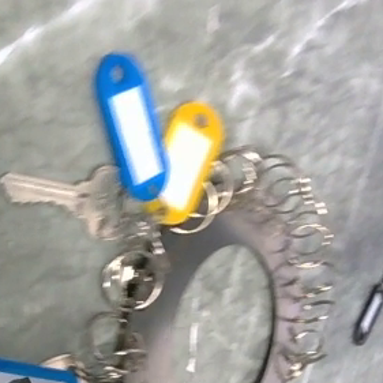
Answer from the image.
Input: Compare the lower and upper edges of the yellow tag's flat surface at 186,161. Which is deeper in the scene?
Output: upper
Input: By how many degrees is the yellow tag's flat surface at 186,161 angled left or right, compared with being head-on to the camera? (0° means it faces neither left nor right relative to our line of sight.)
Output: 32° right
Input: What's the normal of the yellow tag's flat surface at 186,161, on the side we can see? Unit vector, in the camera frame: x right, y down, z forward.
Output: [0.53, -0.18, -0.83]
